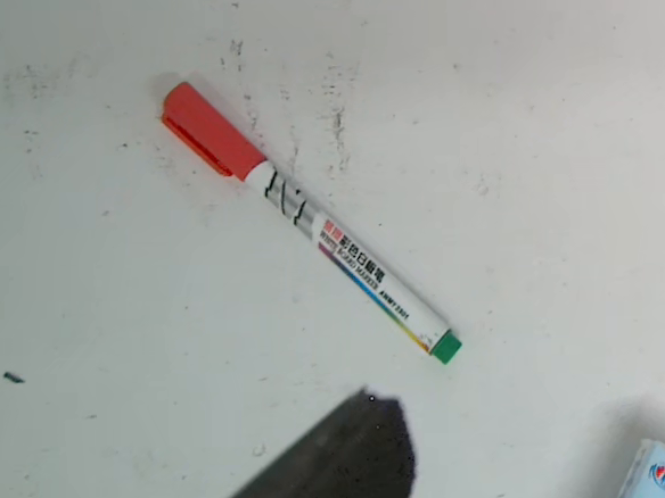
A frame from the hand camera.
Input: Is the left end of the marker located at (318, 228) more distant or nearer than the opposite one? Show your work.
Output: Ends: left (167, 94); right (456, 351)
Axis, right to left (right, down, forward): x=-0.72, y=-0.67, z=0.20
Result: More distant
